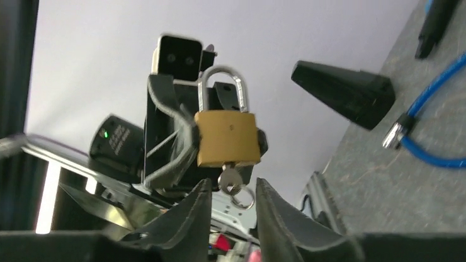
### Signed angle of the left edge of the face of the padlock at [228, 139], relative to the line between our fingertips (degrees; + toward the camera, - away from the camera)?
20

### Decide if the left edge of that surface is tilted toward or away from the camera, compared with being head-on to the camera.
Toward the camera.

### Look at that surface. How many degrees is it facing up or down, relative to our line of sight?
Up by 19 degrees.

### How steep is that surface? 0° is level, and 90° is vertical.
78 degrees.

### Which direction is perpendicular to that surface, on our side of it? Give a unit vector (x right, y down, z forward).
x=0.33, y=-0.33, z=-0.88

